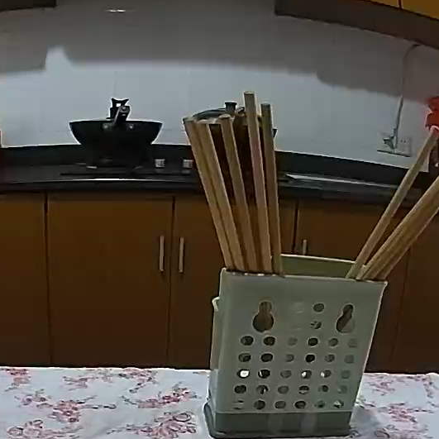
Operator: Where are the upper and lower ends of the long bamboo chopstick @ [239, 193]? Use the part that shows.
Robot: [225, 115] and [251, 272]
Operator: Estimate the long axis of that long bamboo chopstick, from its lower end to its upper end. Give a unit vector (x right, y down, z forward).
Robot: (-0.16, -0.87, -0.47)
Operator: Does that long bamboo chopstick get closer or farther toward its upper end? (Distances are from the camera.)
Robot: closer
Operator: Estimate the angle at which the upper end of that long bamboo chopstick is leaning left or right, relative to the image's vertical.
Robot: 10 degrees left
